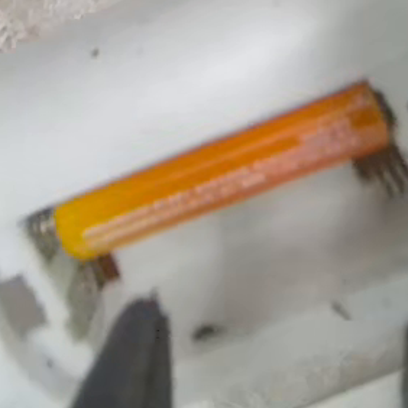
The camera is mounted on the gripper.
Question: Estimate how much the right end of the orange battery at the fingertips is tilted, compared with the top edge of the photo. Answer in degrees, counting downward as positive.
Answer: -22

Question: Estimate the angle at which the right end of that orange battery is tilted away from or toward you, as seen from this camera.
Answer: 19 degrees toward

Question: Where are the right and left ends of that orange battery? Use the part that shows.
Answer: (x=384, y=109) and (x=57, y=240)

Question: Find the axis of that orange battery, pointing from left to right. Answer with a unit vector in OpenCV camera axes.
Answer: x=0.89, y=-0.30, z=-0.34

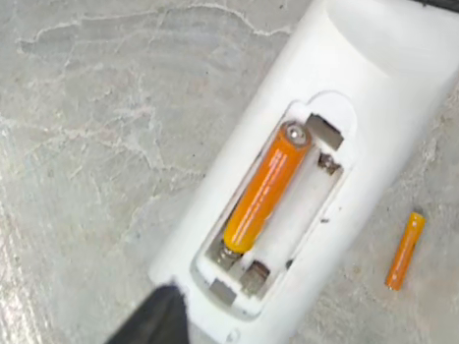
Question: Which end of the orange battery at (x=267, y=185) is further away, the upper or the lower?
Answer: Lower

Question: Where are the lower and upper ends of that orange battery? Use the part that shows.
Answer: (x=231, y=250) and (x=301, y=125)

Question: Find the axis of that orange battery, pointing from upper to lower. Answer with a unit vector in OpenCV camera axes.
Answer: x=-0.41, y=0.74, z=0.53

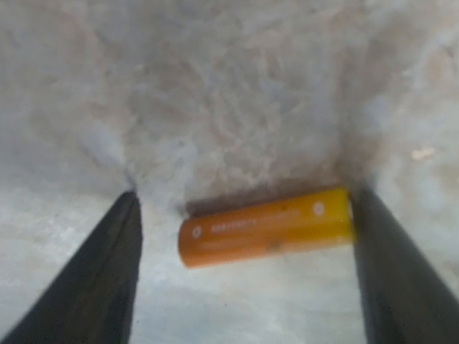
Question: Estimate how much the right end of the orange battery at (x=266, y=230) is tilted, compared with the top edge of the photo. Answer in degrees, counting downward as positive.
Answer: -12

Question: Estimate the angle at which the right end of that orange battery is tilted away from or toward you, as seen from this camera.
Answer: 19 degrees toward

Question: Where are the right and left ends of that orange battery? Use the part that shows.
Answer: (x=352, y=212) and (x=178, y=248)

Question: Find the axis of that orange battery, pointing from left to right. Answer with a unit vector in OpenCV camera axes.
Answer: x=0.91, y=-0.19, z=-0.37

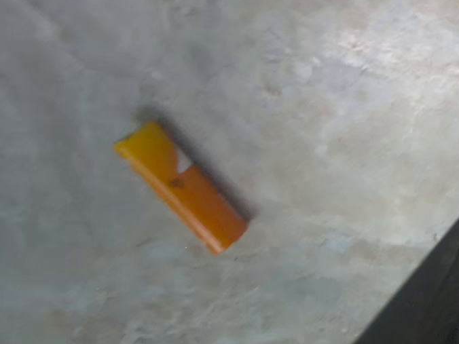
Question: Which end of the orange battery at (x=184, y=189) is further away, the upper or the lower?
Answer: Lower

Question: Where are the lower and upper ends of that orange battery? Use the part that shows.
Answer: (x=233, y=242) and (x=132, y=132)

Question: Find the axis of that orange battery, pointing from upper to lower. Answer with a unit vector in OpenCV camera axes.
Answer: x=0.61, y=0.77, z=0.18

